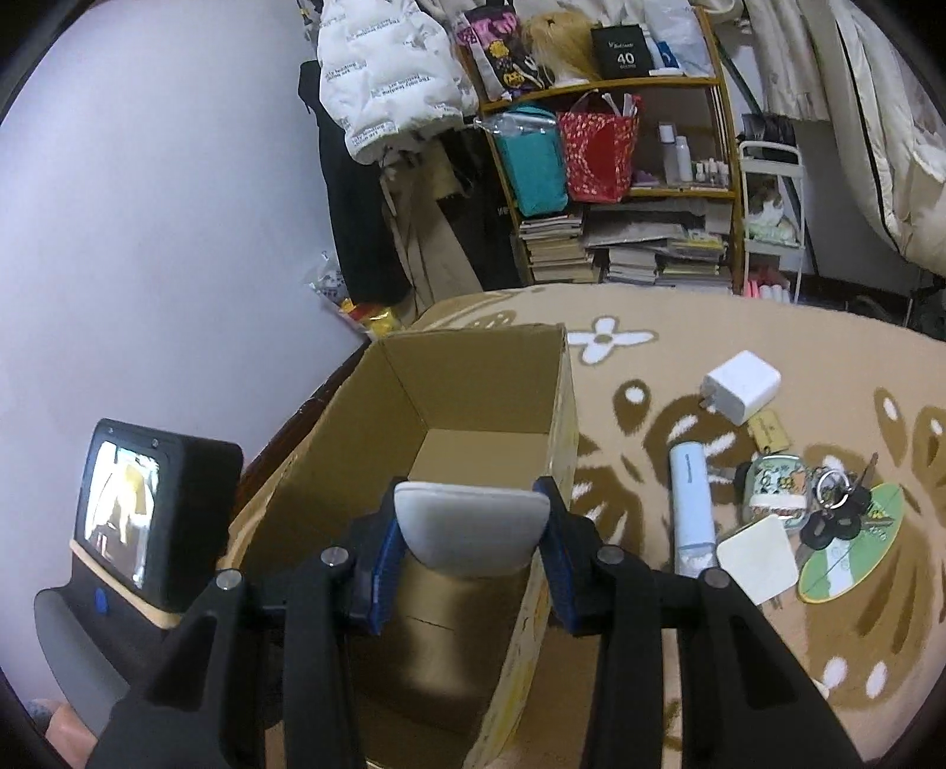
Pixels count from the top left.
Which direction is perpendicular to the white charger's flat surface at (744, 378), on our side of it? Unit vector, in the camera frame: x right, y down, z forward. [-0.27, -0.74, -0.61]
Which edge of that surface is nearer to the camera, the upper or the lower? lower
